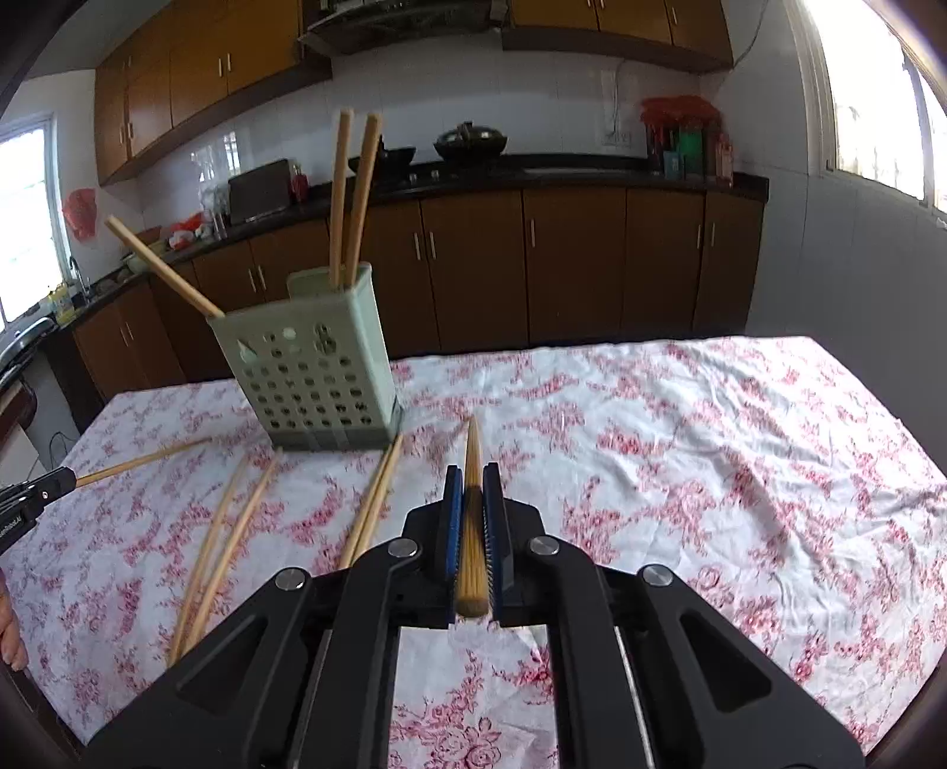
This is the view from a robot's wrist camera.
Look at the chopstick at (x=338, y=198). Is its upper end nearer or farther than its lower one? nearer
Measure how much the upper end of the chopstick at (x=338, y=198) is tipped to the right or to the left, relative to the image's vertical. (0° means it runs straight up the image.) 4 degrees to the right
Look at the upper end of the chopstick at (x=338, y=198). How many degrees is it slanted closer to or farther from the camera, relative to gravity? 21 degrees closer to the camera
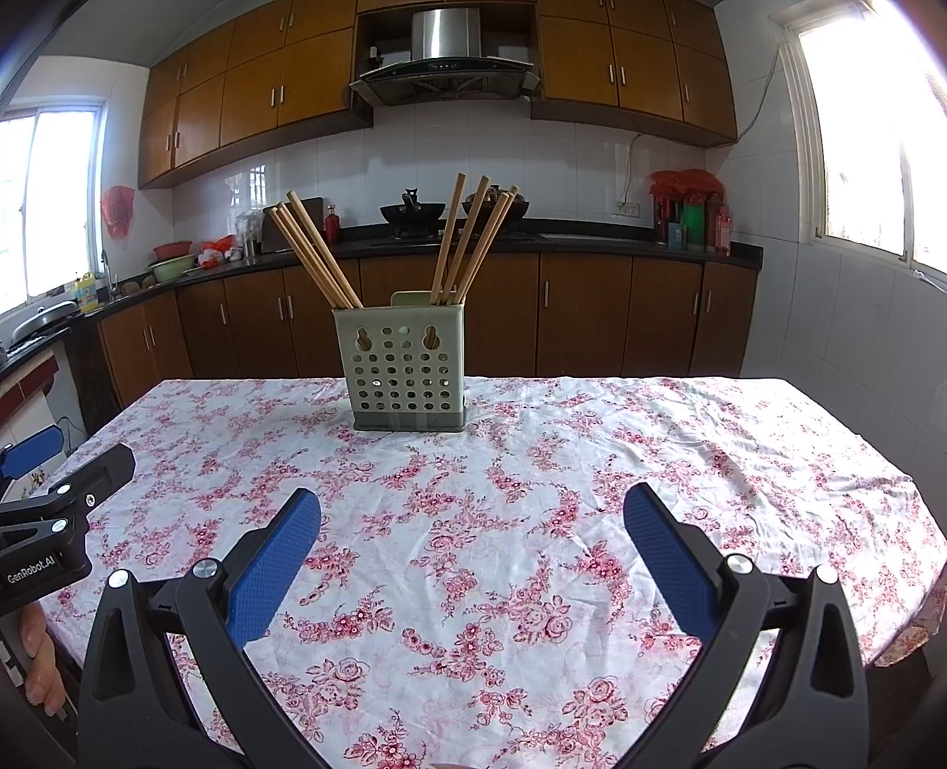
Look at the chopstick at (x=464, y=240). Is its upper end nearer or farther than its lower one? nearer
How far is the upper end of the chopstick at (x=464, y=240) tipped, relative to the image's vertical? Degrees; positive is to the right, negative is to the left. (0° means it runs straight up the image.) 19
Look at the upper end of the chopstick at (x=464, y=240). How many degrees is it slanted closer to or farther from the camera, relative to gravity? 20 degrees closer to the camera
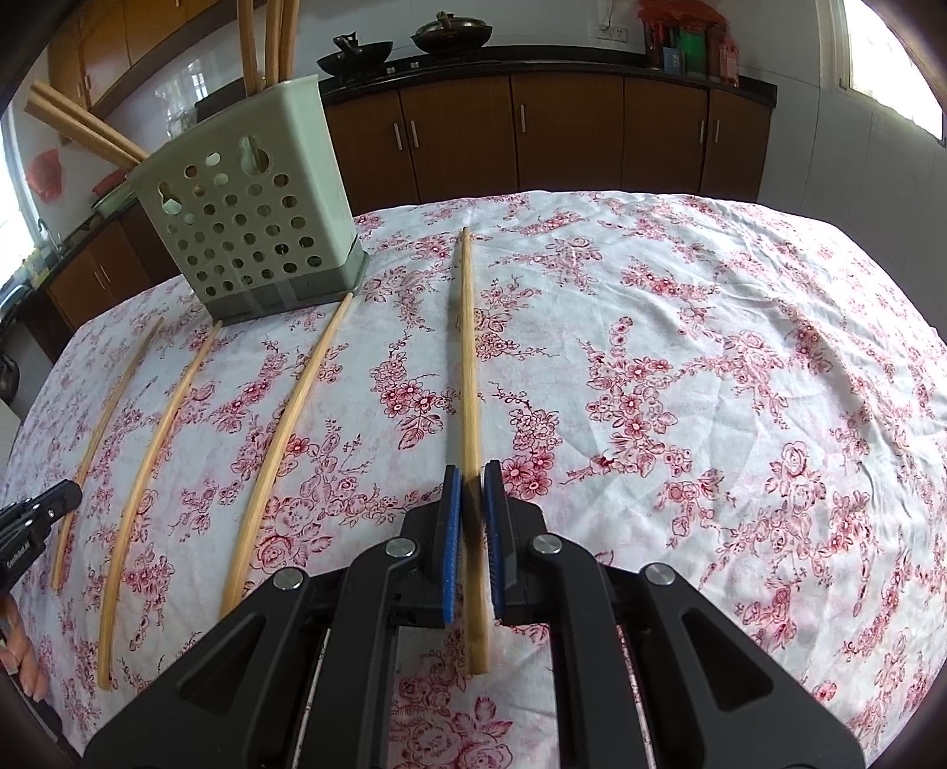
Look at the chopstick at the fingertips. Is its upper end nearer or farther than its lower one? farther
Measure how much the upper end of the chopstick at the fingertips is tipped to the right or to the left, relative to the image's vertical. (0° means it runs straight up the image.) 1 degree to the left
